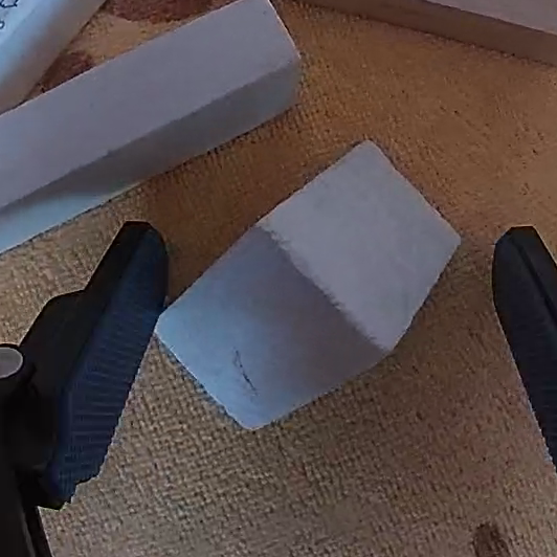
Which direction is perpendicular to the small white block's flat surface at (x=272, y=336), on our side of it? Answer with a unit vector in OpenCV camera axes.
(-0.42, 0.39, -0.82)

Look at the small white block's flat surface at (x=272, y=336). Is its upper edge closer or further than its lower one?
Closer

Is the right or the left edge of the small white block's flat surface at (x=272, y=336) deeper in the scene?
Left

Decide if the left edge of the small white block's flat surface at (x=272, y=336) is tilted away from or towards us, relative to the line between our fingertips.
Away

